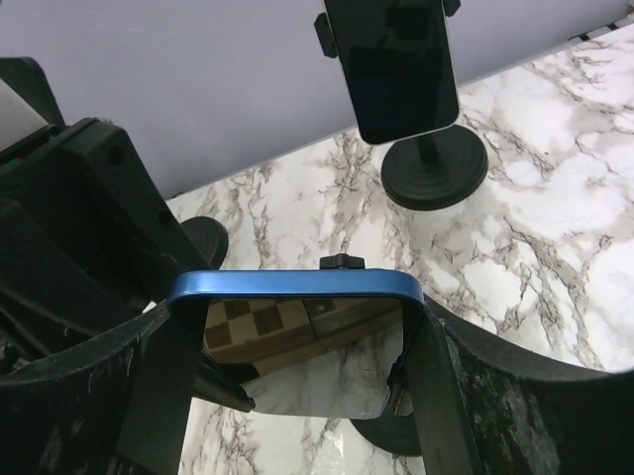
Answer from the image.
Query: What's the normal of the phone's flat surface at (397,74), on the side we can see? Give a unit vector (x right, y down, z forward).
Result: x=-0.17, y=0.51, z=-0.84
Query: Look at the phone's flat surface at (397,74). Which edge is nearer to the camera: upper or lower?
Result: Upper.
